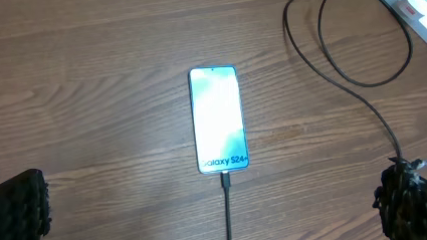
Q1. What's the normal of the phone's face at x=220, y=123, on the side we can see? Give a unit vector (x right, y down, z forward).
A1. x=0.18, y=-0.14, z=-0.97

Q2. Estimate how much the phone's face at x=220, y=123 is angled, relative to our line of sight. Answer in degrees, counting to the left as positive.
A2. -12

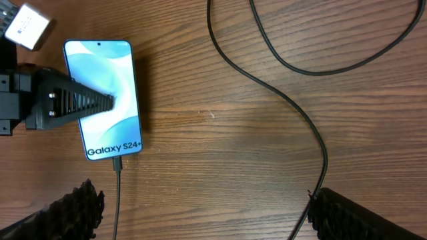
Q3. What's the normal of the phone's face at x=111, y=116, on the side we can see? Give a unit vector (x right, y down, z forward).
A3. x=0.39, y=0.26, z=-0.88

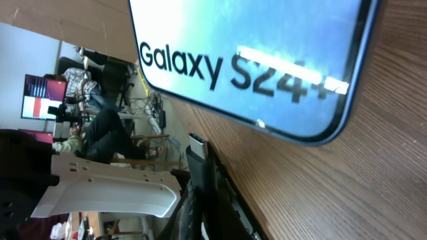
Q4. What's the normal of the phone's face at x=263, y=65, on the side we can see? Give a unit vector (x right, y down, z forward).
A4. x=-0.66, y=0.29, z=-0.69

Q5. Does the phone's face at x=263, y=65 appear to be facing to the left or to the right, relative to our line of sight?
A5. to the left

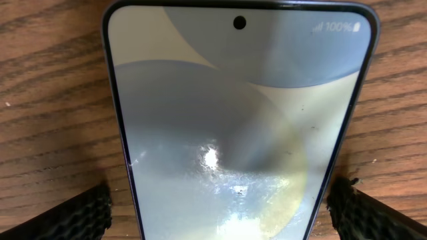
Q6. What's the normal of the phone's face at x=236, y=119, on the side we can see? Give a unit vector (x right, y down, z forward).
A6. x=-0.01, y=0.45, z=-0.89

